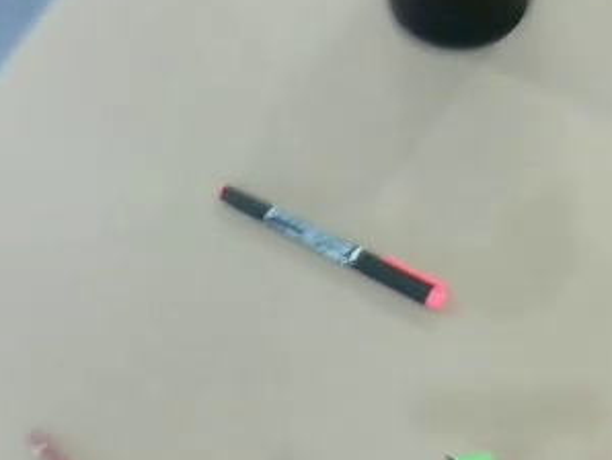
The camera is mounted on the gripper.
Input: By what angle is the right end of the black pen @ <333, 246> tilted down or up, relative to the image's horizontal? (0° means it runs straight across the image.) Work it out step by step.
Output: Ends: right <447, 302>; left <219, 192>
Result: Down by 26 deg
